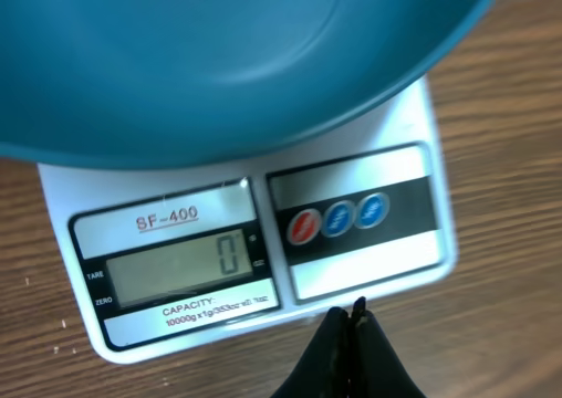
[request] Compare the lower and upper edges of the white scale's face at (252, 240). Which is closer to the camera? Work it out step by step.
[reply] Normal (right, down, forward): x=-0.03, y=0.08, z=-1.00
Result: The upper edge
